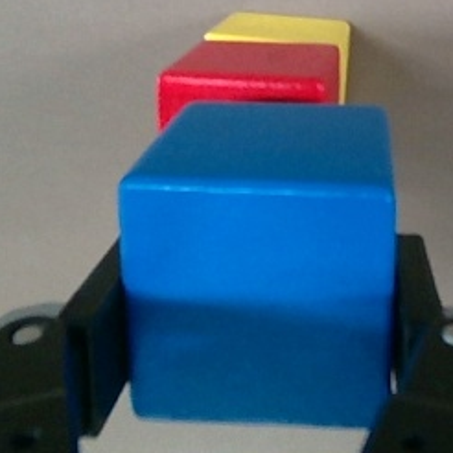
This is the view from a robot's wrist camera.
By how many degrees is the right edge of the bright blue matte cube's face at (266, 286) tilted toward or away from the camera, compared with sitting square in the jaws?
toward the camera by 1°
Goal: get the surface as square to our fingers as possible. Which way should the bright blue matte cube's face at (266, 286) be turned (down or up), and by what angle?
turn it up by 2°
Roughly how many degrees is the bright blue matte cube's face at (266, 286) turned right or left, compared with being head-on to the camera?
left by 5°
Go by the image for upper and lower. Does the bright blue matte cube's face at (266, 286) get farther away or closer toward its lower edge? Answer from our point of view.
farther away
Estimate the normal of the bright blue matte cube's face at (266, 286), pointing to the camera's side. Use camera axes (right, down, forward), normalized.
[-0.13, 0.43, -0.89]
